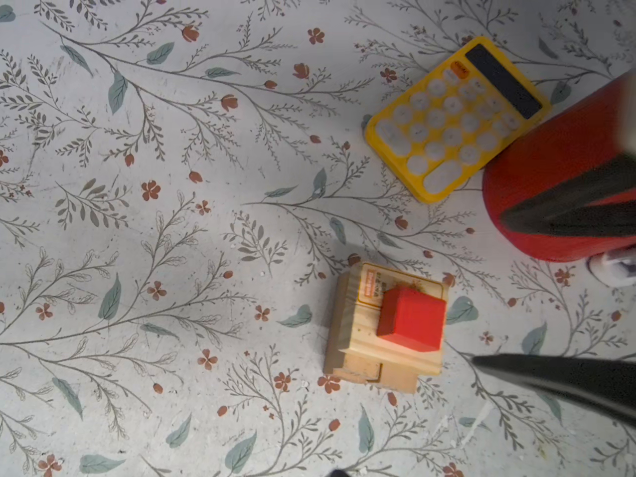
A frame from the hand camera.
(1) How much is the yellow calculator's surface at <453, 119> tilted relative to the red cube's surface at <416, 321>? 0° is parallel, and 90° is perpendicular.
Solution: 3 degrees
